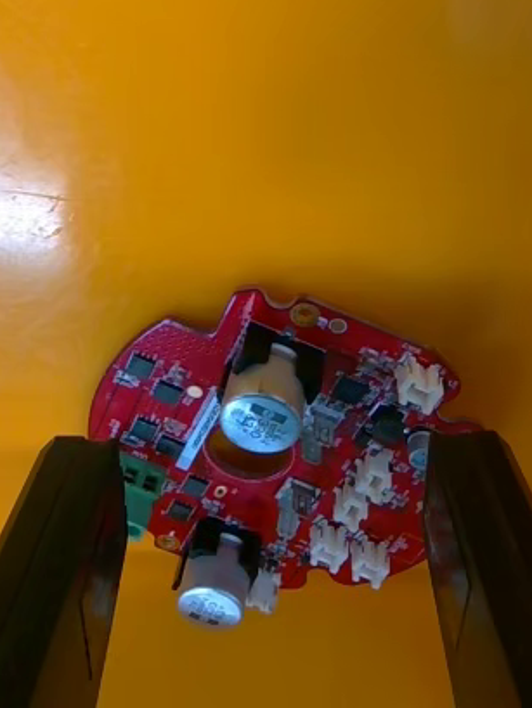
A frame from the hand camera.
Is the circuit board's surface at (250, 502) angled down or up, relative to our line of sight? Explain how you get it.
Normal (right, down, forward): (-0.13, 0.66, -0.74)
Result: Down
